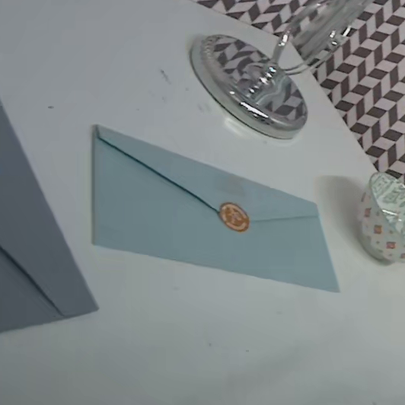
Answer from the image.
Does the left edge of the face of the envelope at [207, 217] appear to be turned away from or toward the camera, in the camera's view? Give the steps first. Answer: Normal (right, down, forward): x=0.56, y=-0.59, z=-0.58
Result: Toward.
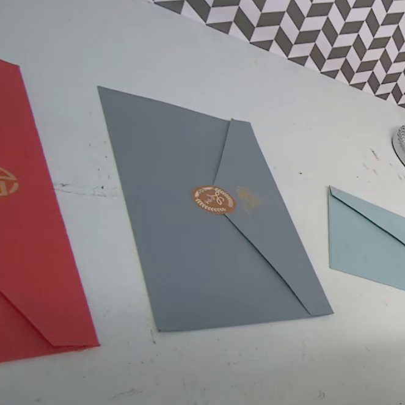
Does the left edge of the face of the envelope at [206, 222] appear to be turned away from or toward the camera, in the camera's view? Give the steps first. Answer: Normal (right, down, forward): x=0.28, y=-0.71, z=-0.65
Result: Toward.
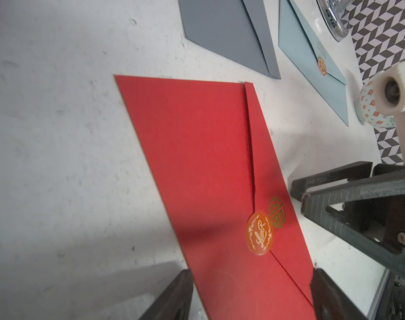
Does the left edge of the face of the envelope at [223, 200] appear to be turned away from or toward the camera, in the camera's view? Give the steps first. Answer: Normal (right, down, forward): x=0.48, y=-0.24, z=-0.84
Result: Toward.
